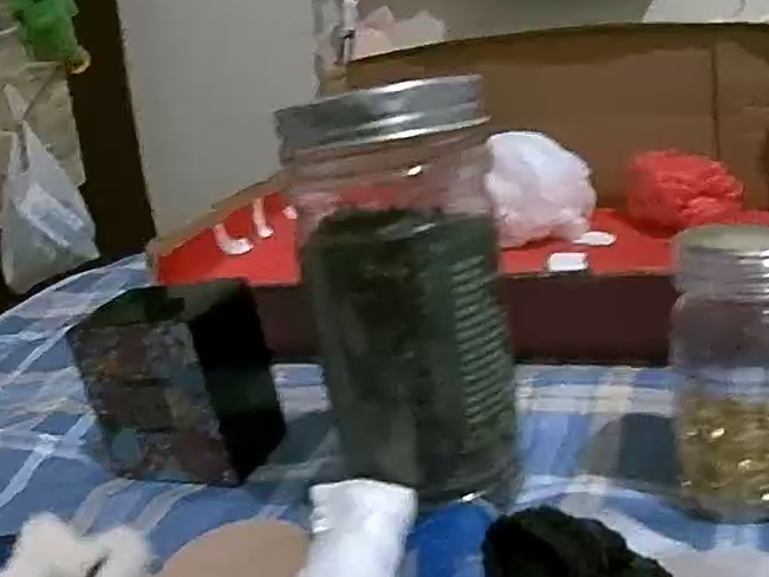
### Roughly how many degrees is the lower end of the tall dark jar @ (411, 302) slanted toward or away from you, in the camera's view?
19 deg away.

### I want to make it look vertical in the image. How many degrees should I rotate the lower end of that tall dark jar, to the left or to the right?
Turn it 10 deg left.

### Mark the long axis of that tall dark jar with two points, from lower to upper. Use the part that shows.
(454, 517) and (376, 86)

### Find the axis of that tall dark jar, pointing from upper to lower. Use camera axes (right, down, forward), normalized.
(0.19, 0.94, 0.28)

